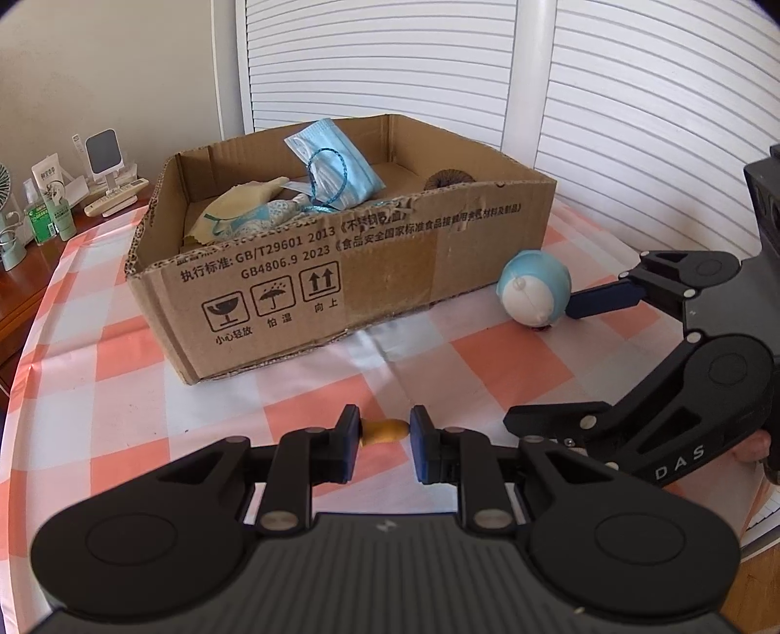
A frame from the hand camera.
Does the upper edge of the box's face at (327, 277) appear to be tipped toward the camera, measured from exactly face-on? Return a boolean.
true

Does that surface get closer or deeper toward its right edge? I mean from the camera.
deeper

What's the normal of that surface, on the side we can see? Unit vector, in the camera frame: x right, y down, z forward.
[0.45, 0.61, -0.65]

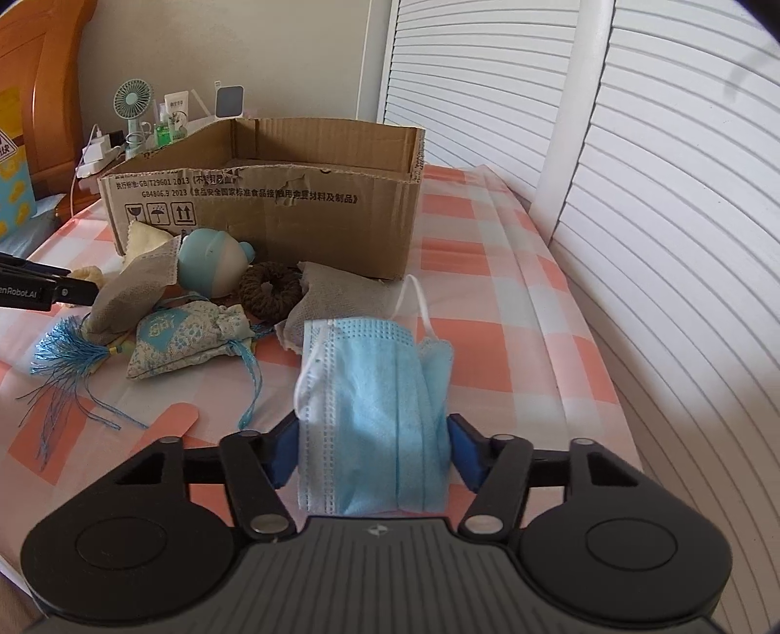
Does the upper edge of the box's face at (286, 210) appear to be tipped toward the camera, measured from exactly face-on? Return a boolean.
true

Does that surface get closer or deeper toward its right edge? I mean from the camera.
closer

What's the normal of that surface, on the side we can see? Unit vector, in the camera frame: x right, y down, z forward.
[-0.07, 0.63, -0.77]

